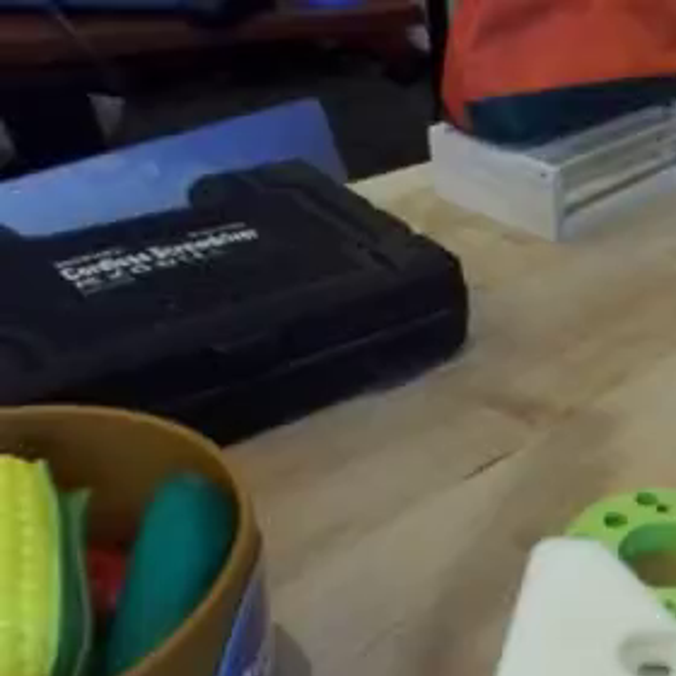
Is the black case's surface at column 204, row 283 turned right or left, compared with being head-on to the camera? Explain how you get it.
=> Normal (right, down, forward): (-0.12, -0.84, -0.52)
Result: Left.
